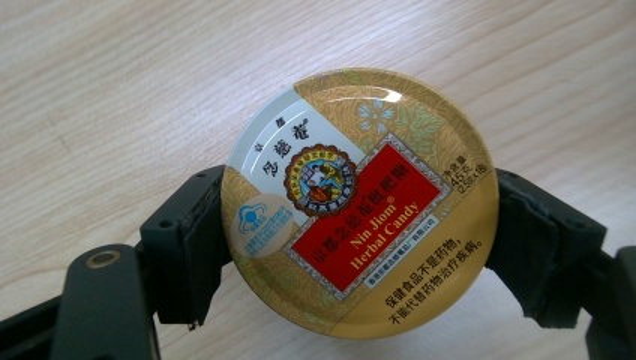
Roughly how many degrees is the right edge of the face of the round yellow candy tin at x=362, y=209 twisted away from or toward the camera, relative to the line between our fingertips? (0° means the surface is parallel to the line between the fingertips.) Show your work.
Normal (right, down, forward): [-0.07, 0.13, -0.99]
Line between the fingertips: [1.00, 0.00, 0.00]
Result: Toward by 4 deg.
